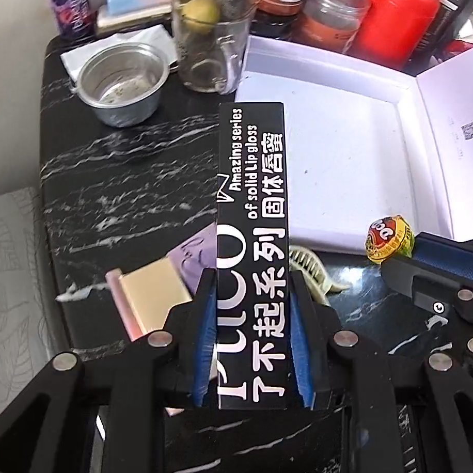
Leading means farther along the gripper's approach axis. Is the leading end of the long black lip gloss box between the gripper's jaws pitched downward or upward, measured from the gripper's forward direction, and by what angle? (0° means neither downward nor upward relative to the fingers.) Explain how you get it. Ends: upper (250, 102); lower (253, 410)
Axis, lower to upper (right, down, forward): (-0.01, -1.00, 0.06)
Fingers: (0.03, -0.39, 0.92)
Result: upward by 64 degrees
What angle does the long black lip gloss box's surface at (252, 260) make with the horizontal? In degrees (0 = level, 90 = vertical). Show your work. Normal (right, down, forward): (0.02, -0.07, -1.00)
Up: (0.09, -0.29, -0.95)
Result: 14 degrees
